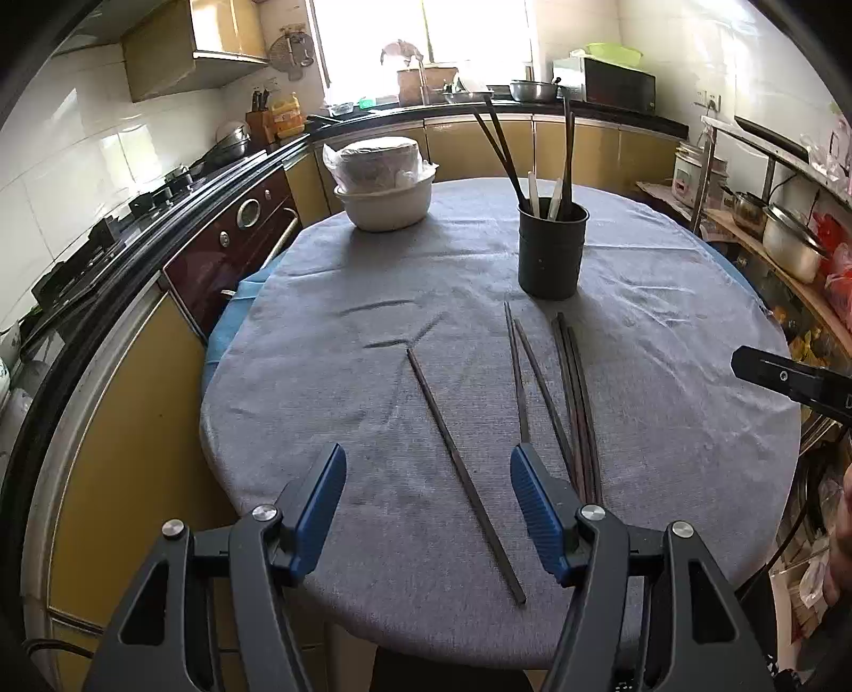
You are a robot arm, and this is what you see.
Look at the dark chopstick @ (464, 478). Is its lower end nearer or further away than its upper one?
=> nearer
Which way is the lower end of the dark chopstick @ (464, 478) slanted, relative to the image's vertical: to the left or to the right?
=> right
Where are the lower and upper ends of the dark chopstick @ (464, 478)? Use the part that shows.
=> (522, 604) and (407, 348)
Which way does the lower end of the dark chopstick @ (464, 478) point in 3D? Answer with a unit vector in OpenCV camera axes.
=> x=0.32, y=0.65, z=-0.68
